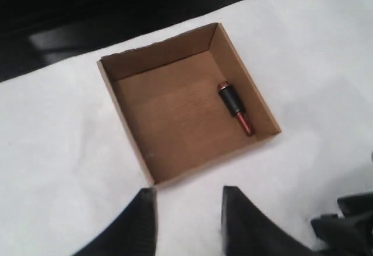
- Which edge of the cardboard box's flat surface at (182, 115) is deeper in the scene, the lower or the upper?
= The upper edge.
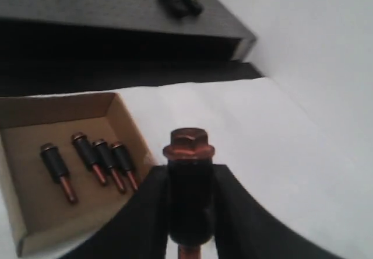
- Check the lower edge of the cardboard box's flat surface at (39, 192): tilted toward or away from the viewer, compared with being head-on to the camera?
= Toward the viewer.
